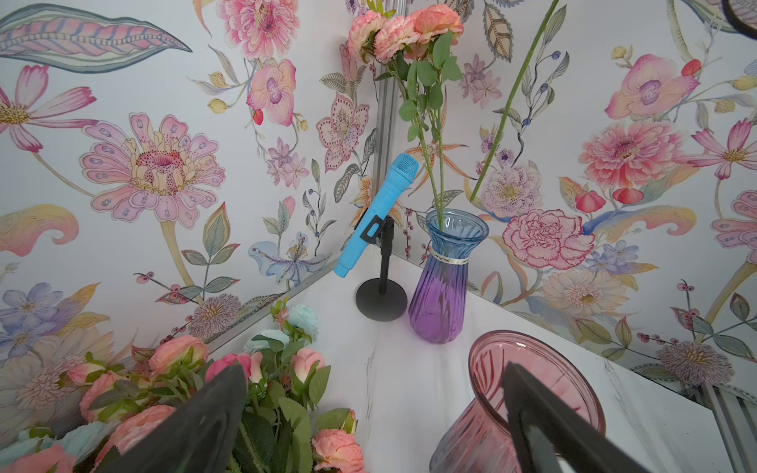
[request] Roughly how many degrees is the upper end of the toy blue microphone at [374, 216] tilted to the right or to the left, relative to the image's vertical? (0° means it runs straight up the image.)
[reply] right by 32 degrees
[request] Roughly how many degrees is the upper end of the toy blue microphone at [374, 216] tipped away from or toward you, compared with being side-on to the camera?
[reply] toward by 6 degrees
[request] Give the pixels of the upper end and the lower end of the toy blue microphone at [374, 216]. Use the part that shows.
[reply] [411, 156] and [338, 275]
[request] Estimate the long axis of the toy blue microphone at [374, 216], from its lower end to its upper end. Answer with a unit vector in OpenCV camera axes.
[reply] [0.55, -0.82, -0.15]
